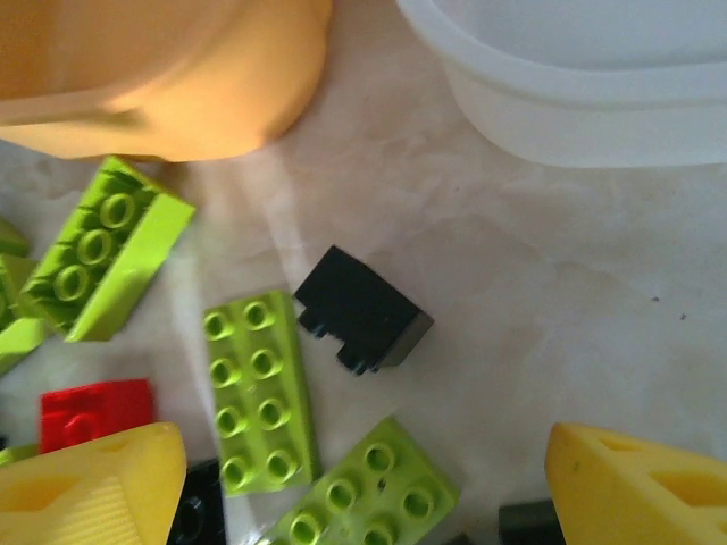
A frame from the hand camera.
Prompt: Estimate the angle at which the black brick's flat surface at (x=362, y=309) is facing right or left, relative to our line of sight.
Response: 15° left.

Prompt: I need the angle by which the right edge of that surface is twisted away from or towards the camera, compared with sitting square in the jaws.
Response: 15° towards the camera.

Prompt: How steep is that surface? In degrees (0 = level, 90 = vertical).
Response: 3°.

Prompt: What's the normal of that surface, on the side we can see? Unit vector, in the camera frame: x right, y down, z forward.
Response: [-0.26, -0.13, -0.96]

